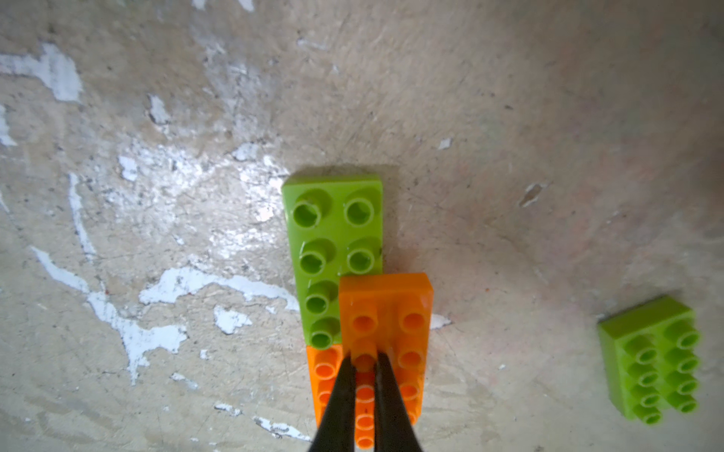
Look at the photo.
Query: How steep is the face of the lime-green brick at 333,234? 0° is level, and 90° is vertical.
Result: 3 degrees.
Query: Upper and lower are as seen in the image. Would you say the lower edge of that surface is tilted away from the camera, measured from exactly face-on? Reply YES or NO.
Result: YES
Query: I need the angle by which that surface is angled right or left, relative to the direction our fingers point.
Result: Right by 4 degrees.
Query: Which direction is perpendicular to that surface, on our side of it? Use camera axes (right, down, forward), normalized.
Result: [0.06, 0.36, -0.93]
